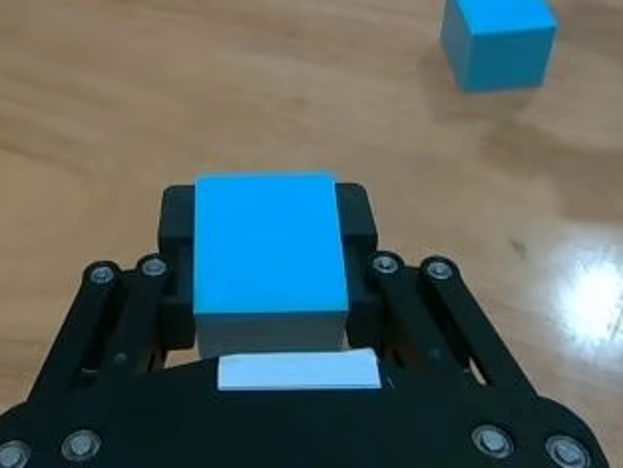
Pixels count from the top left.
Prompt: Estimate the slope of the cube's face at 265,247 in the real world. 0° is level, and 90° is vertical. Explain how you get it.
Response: Normal (right, down, forward): x=0.00, y=-0.63, z=-0.78
Up: x=-0.01, y=-0.52, z=-0.85
Result: 8 deg

